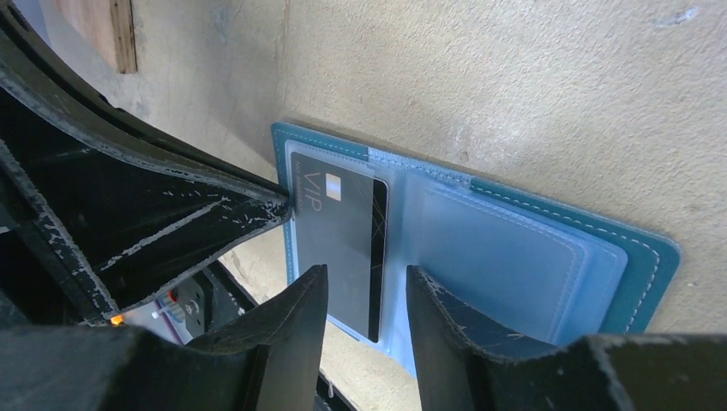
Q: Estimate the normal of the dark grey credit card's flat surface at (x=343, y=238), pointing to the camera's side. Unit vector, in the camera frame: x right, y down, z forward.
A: x=-0.63, y=0.32, z=-0.71
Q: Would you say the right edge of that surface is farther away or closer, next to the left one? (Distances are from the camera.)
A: closer
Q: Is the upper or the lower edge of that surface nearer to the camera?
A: the upper edge
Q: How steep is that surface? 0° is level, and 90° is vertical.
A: 2 degrees
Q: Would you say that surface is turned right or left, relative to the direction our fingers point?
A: left
